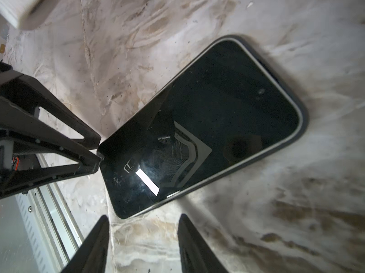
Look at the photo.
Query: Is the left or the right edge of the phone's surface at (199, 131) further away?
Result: Left.
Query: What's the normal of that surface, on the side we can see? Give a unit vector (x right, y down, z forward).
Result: [-0.33, -0.05, -0.94]
